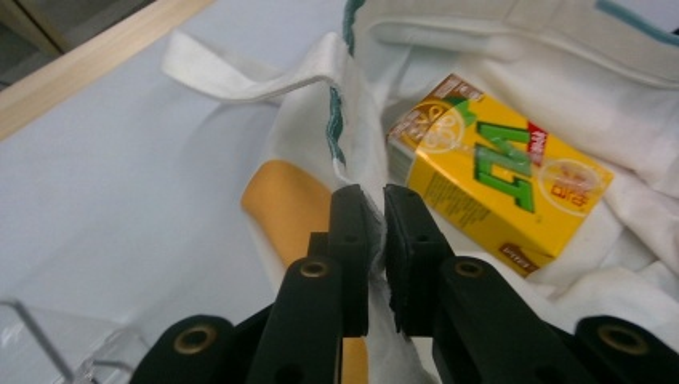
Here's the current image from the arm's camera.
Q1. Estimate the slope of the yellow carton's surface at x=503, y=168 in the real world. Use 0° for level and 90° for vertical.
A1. 1°

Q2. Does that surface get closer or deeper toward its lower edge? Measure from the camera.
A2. Closer

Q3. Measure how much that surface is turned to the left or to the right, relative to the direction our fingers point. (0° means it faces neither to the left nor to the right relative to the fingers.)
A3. 1° right

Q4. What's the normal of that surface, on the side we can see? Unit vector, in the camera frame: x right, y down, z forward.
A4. [0.01, -0.44, -0.90]

